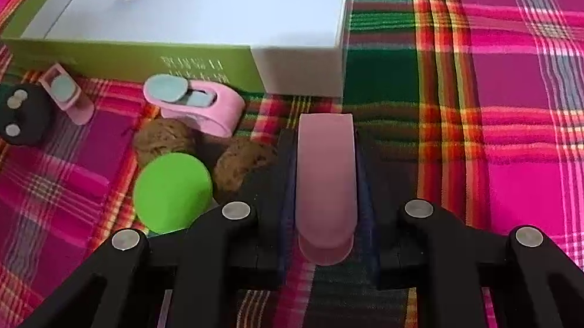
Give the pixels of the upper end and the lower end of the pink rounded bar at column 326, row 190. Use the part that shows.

column 330, row 114 and column 322, row 264

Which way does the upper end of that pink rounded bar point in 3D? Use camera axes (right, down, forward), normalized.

x=0.08, y=-0.97, z=0.23

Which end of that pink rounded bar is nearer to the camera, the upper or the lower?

Lower.

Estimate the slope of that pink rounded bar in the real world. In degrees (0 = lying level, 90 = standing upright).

10 deg.

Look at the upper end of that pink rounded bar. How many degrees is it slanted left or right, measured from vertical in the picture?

3 deg right.

